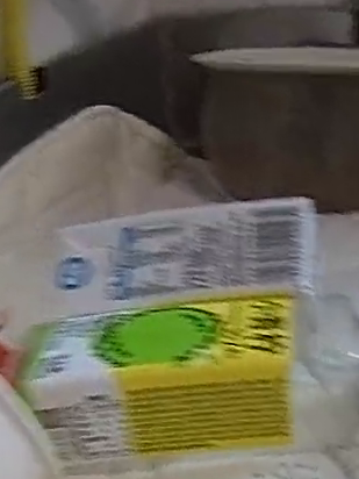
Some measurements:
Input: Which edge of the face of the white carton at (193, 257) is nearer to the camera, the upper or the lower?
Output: lower
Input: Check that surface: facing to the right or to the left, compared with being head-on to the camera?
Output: left
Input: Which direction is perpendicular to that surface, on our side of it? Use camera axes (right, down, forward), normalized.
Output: x=-0.28, y=-0.36, z=-0.89
